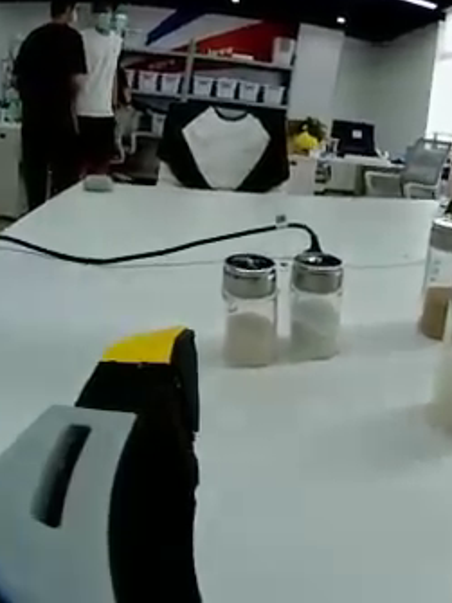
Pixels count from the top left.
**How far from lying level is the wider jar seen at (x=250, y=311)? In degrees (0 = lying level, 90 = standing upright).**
90 degrees

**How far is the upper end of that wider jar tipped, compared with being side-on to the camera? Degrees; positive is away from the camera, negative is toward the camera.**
-27

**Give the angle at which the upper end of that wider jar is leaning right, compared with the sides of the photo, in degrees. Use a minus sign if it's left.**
-1

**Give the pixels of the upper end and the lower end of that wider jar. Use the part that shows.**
(x=250, y=255) and (x=252, y=366)

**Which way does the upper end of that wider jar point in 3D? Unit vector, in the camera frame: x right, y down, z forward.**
[0.00, -0.90, -0.43]

